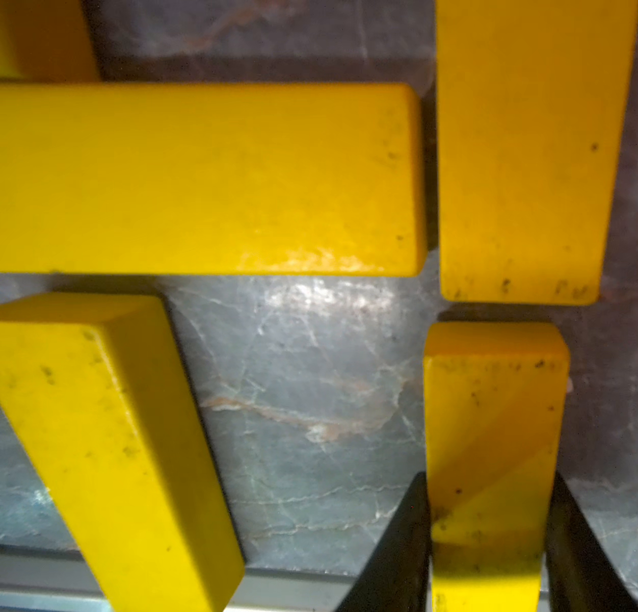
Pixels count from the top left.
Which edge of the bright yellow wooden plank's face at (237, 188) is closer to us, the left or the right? right
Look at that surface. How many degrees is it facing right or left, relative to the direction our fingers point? 0 degrees
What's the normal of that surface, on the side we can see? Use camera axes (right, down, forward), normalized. (-0.41, 0.36, -0.84)
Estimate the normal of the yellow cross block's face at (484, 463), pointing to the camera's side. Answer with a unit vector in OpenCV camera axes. (-0.30, 0.39, -0.87)
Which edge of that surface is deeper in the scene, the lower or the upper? lower
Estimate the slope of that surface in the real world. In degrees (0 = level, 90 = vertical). 7 degrees
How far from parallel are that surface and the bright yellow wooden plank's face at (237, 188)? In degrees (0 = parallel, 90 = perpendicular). 7 degrees
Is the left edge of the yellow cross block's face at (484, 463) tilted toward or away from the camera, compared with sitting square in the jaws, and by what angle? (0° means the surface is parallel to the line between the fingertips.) 7 degrees toward
